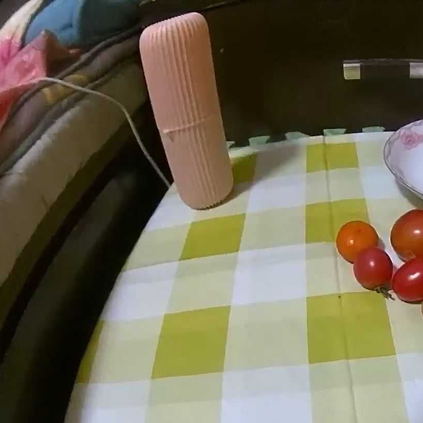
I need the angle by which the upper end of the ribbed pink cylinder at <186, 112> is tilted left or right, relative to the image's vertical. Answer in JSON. {"direction": "left", "degrees": 13}
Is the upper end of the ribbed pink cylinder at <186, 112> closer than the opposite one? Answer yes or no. Yes.
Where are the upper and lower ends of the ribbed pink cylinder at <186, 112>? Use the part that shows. <168, 19> and <212, 205>
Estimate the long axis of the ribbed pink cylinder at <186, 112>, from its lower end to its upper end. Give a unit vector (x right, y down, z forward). (-0.28, -0.79, -0.55)
